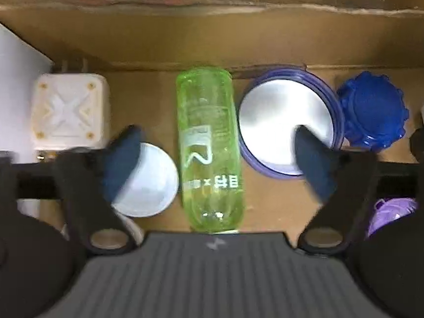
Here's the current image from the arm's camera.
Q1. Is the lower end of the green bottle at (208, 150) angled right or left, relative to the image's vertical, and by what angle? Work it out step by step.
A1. Ends: lower (216, 233); upper (201, 67)
Result: 5° right.

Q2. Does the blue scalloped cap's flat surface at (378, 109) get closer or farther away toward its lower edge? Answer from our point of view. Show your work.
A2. Normal (right, down, forward): (0.11, -0.18, -0.98)
Result: Closer.

